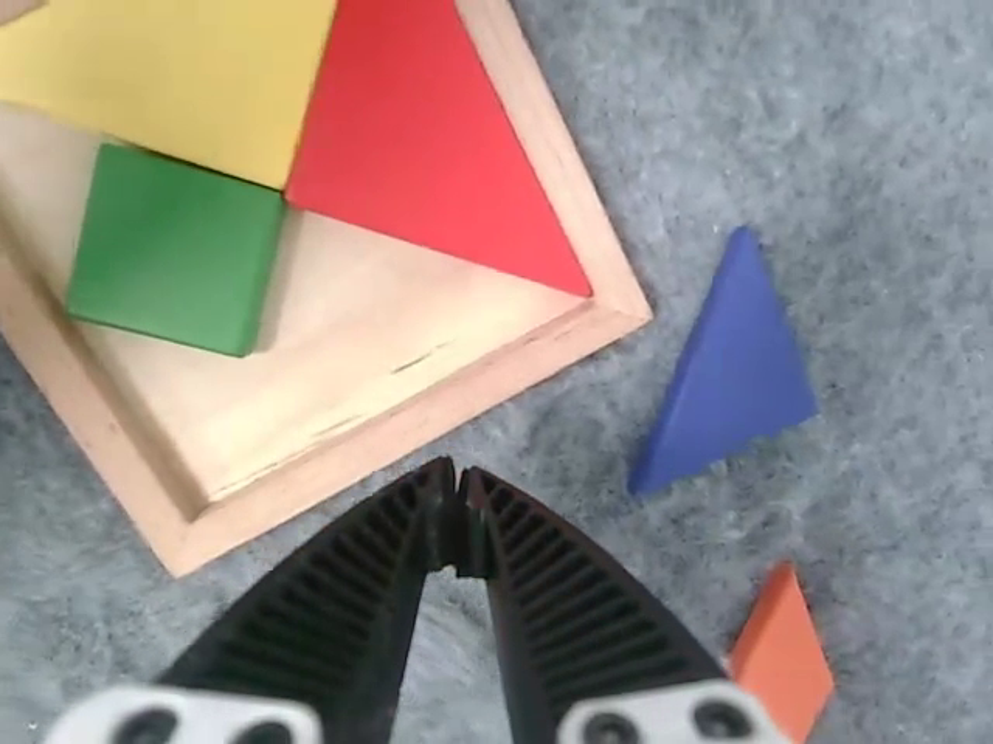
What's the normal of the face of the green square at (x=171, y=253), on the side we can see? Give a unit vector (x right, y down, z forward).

x=0.12, y=0.15, z=-0.98

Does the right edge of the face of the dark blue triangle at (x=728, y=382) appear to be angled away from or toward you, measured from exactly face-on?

Away

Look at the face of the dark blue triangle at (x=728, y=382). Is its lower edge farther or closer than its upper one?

Farther

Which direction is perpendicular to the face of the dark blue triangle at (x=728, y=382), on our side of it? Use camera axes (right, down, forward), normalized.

x=0.08, y=0.13, z=-0.99

